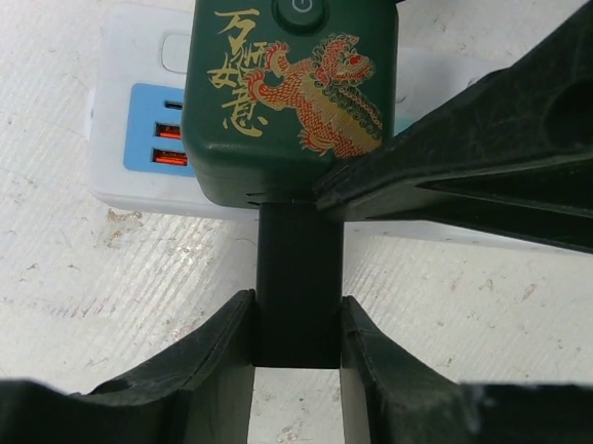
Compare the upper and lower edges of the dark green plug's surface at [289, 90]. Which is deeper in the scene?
Upper.

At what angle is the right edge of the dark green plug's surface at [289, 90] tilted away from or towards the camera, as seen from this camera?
Away by 2 degrees.

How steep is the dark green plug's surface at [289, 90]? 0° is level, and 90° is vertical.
13 degrees.

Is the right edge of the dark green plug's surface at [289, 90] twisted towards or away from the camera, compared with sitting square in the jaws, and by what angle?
Away by 5 degrees.

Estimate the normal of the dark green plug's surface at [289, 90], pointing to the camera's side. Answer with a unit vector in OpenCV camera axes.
[0.04, -0.17, -0.98]

